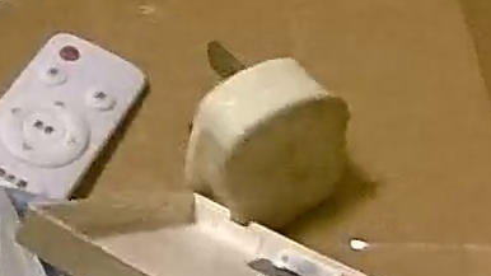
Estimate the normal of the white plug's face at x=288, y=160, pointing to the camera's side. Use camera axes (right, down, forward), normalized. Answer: (0.58, 0.52, -0.63)
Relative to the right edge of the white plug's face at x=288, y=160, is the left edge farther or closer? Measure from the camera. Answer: closer
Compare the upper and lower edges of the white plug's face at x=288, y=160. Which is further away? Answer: lower
